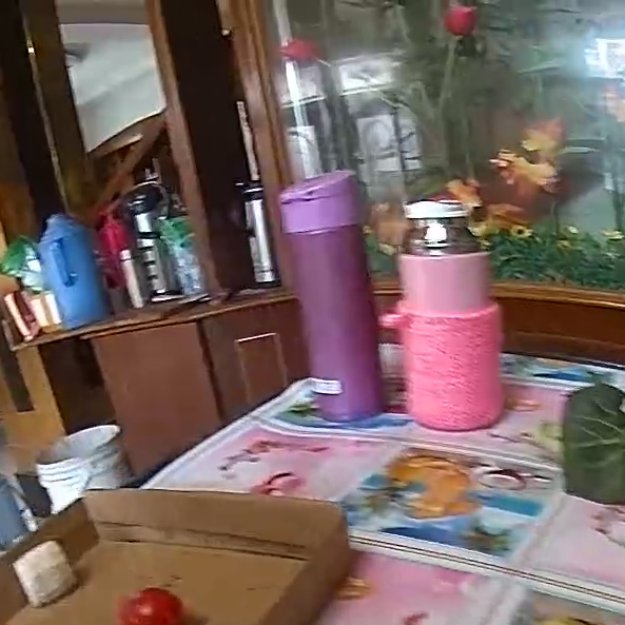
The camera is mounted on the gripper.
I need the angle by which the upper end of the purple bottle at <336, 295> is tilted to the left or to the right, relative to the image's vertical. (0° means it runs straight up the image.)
To the left by 9°.

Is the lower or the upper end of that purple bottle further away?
The lower end.

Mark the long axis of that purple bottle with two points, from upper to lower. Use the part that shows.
<316, 173> and <354, 420>

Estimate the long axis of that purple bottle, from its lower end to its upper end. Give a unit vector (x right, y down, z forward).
[-0.15, -0.97, -0.17]

